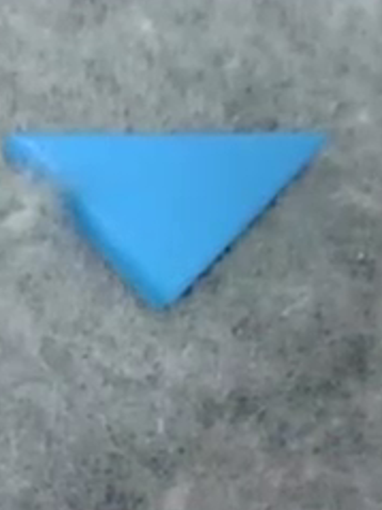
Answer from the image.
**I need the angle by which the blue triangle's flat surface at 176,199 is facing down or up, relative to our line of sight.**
16° up

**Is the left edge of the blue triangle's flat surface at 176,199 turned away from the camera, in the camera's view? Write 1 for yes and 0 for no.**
0

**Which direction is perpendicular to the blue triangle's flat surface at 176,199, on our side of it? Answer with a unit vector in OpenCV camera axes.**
[0.33, -0.21, -0.92]

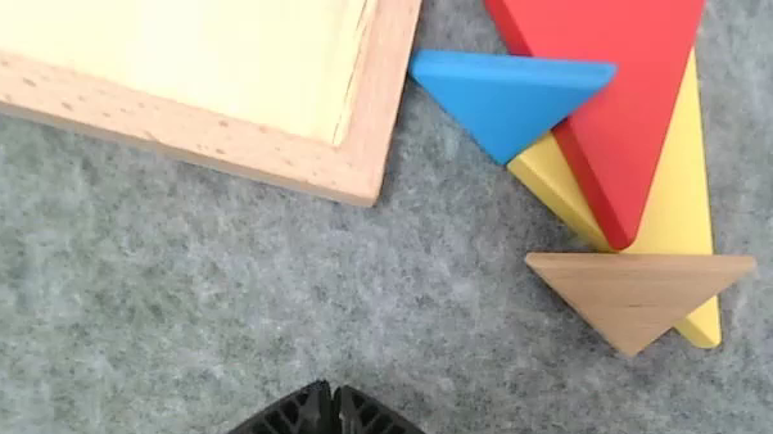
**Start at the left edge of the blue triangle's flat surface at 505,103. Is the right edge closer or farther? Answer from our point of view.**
closer

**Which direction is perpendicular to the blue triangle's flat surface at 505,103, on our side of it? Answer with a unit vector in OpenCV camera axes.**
[-0.49, 0.63, -0.60]

